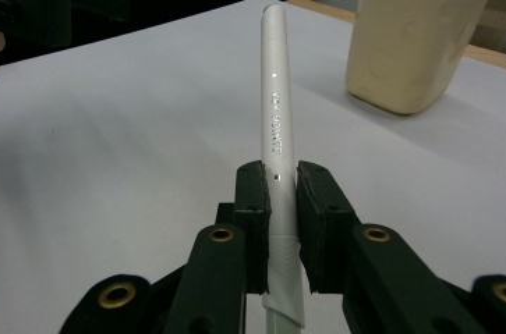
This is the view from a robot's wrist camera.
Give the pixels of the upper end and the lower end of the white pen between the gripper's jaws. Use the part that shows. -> (271, 3) and (289, 333)
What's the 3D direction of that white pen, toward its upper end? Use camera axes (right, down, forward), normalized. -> (-0.01, -0.91, 0.41)
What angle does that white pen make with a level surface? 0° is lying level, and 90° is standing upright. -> 22°
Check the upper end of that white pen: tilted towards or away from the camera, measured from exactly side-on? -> away from the camera
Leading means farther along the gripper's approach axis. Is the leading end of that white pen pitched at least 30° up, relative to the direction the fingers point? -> yes
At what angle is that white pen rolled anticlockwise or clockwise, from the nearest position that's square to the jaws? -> 1° anticlockwise
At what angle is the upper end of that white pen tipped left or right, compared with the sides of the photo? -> 3° left
